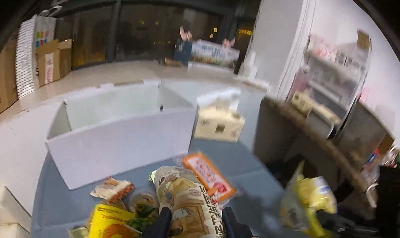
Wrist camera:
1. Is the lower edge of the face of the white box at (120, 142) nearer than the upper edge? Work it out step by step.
Normal (right, down, forward): (0.56, 0.48, -0.68)
Result: no
